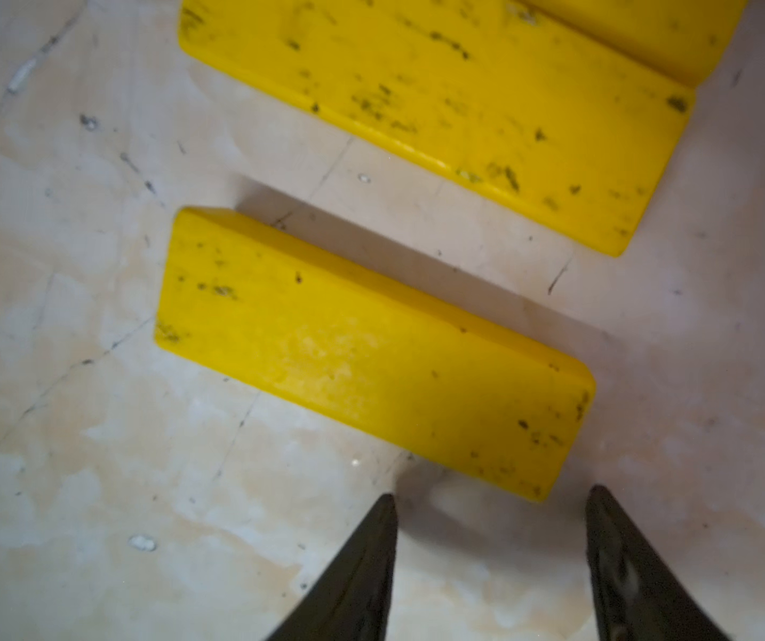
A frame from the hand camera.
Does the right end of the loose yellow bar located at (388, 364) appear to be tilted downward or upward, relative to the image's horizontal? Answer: down
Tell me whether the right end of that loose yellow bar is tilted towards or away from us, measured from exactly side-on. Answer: towards
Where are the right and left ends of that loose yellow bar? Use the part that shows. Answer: (578, 448) and (151, 259)
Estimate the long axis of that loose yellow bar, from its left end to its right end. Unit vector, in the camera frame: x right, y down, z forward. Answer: (0.90, 0.39, -0.17)
